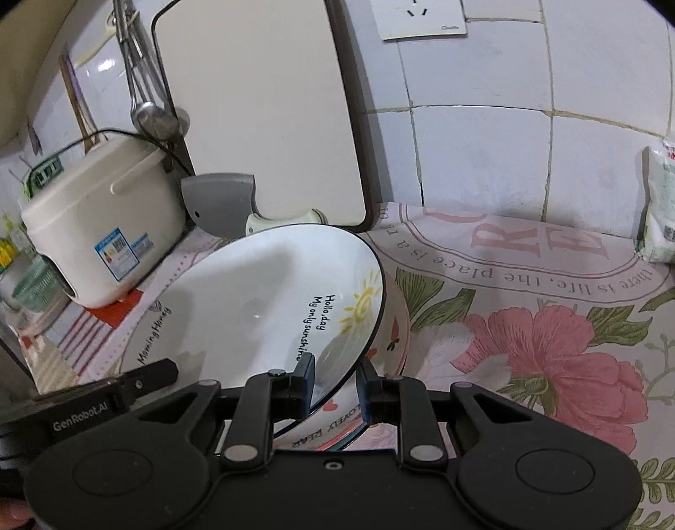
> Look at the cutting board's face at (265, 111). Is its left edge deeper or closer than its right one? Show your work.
Normal (right, down, forward): (-0.43, 0.53, -0.73)
Result: Deeper
